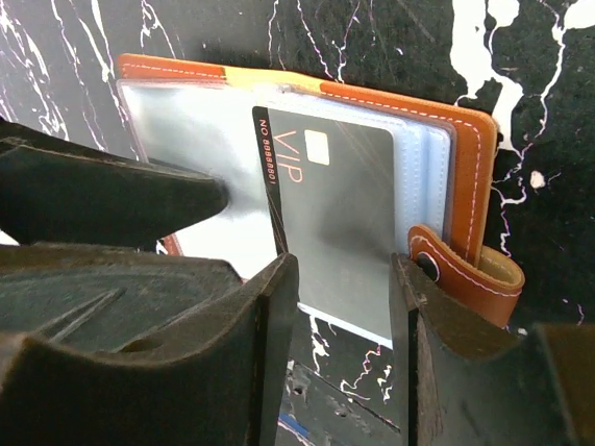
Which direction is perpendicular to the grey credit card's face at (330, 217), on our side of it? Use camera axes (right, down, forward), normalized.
x=-0.62, y=0.50, z=-0.61
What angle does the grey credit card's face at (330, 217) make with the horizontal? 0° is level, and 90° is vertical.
6 degrees.
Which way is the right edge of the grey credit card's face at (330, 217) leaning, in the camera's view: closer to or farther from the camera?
Closer.
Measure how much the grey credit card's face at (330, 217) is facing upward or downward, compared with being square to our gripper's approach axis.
16 degrees up.
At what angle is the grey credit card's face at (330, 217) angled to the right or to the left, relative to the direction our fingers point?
33 degrees left.
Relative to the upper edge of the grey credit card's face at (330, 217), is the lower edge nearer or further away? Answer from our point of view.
Further away.
